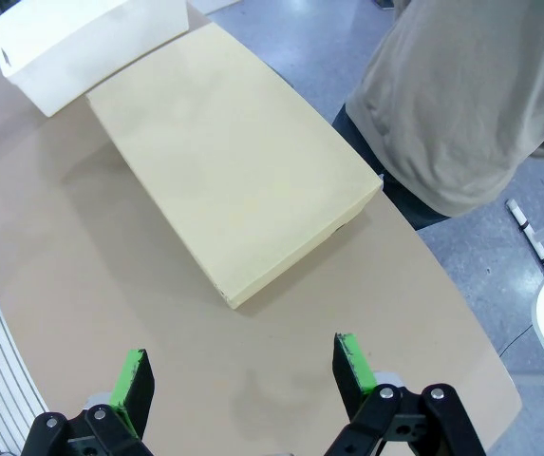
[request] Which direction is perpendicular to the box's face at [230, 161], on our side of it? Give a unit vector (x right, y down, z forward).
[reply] x=0.04, y=-0.30, z=-0.95
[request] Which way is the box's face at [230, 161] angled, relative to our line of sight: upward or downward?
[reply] upward
